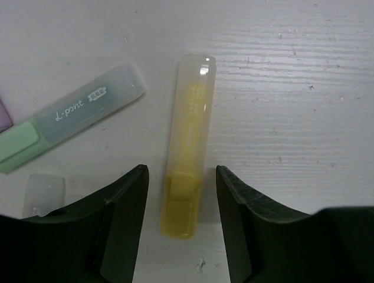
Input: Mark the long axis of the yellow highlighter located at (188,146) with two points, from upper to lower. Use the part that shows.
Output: (201,54) and (175,238)
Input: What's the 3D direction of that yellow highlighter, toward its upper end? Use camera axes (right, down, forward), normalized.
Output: (0.14, -0.99, 0.03)
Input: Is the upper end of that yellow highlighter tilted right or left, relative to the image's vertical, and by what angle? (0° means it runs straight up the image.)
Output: right by 8°
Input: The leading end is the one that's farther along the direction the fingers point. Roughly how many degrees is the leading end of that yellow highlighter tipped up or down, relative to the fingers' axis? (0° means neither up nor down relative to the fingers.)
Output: up by 38°
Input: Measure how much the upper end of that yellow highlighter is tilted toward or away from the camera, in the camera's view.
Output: away by 1°
